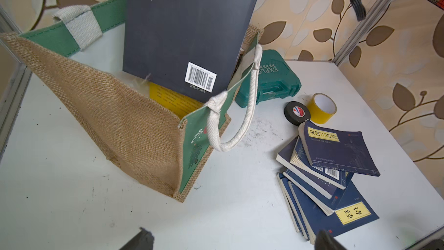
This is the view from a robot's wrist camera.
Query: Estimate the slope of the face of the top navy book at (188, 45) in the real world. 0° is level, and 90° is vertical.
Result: 67 degrees
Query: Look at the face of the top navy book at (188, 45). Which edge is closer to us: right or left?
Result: Right
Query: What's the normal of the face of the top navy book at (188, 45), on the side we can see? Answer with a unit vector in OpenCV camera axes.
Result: x=-0.13, y=0.45, z=-0.88
